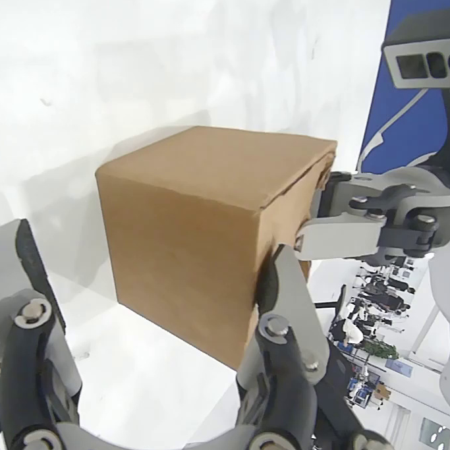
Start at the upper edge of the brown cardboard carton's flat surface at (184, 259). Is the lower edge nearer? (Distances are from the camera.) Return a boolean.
False
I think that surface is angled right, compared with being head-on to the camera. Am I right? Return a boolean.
False
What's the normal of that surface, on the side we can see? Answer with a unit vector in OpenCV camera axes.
x=-0.48, y=0.38, z=-0.79
